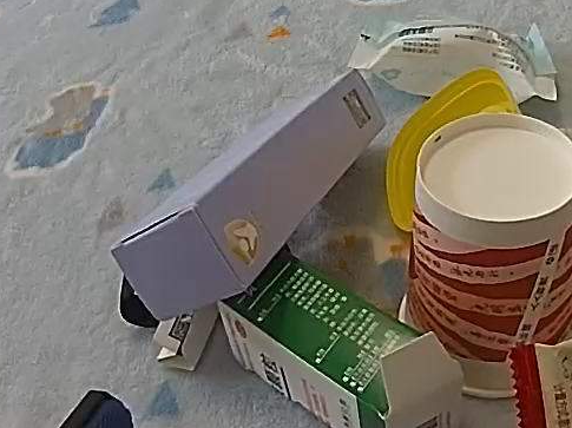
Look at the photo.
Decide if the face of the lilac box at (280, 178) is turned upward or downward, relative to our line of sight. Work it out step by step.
Normal (right, down, forward): x=0.75, y=-0.33, z=-0.57
Result: up
